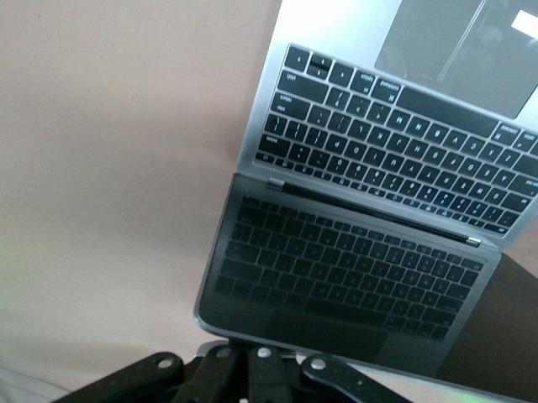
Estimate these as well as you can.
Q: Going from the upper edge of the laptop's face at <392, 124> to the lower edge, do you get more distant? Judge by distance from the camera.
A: yes
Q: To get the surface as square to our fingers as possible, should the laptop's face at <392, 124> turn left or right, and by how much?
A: turn it 1 degree right
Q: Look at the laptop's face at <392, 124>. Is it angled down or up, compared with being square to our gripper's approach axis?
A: down
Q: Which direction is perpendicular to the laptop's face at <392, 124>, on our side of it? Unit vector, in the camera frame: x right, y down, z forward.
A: (-0.02, 0.47, -0.88)
